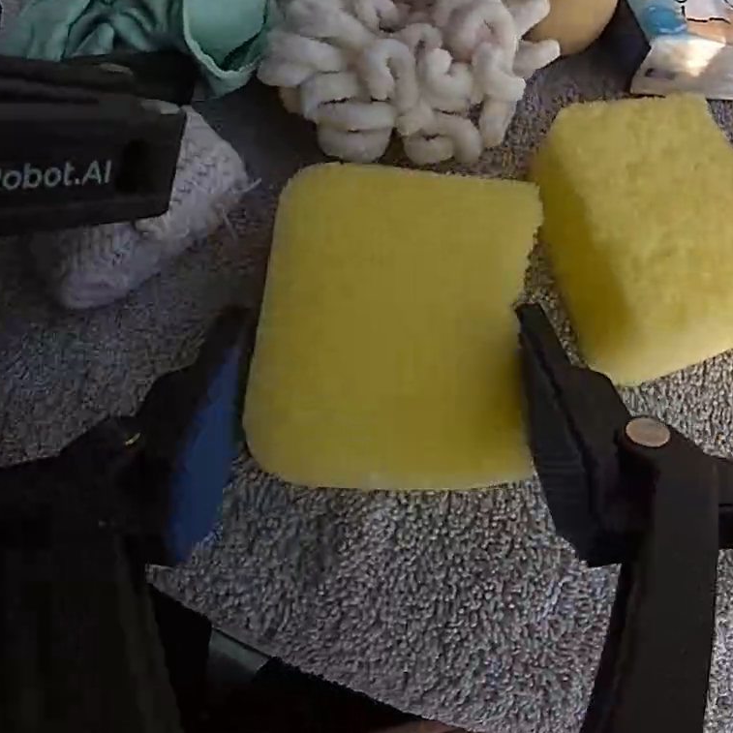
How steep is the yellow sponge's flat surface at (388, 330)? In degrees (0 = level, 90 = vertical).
4°
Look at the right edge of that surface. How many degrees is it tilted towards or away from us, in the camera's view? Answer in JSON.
{"direction": "away", "degrees": 2}
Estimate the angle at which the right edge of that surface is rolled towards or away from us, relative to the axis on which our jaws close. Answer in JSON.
{"direction": "away", "degrees": 1}
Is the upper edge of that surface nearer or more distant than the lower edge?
more distant
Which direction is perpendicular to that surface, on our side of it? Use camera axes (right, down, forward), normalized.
x=0.00, y=-0.21, z=-0.98
